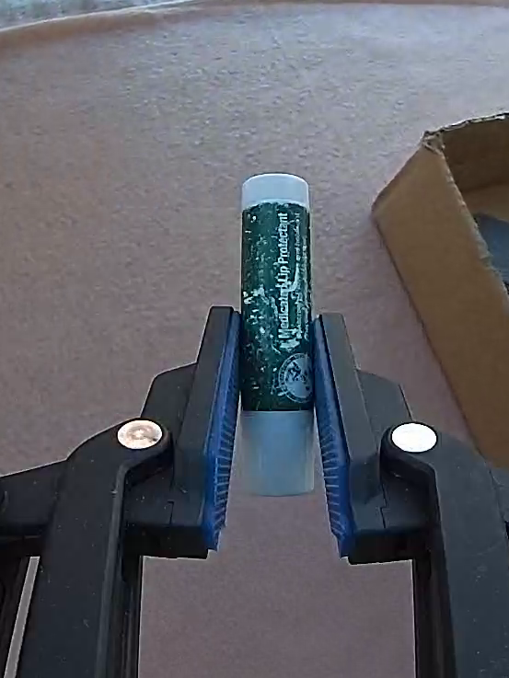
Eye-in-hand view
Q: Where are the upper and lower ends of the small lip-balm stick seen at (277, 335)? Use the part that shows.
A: (275, 174) and (280, 495)
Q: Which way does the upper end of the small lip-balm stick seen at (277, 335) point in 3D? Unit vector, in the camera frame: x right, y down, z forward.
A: x=0.00, y=-0.99, z=0.17
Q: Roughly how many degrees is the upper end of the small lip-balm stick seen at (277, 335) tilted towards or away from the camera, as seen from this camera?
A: away by 11°
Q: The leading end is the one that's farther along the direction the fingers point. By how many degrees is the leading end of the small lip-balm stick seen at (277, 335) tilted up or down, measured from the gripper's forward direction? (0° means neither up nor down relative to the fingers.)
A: up by 48°
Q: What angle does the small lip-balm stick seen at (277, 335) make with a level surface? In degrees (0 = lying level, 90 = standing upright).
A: 7°
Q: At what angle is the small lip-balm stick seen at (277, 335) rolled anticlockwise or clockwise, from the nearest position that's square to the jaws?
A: anticlockwise by 1°
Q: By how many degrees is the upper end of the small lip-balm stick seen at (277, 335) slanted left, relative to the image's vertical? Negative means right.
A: 1
